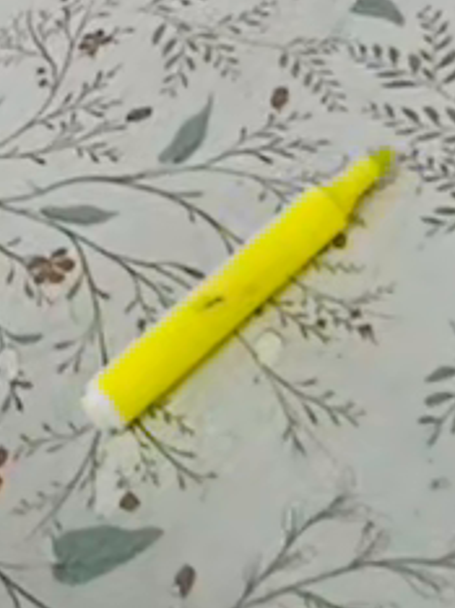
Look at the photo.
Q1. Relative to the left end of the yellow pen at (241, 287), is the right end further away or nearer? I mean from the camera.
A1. Further away

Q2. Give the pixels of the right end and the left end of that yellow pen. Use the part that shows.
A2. (389, 152) and (95, 421)

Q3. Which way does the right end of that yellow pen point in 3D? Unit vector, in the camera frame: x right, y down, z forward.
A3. x=0.72, y=-0.62, z=0.31

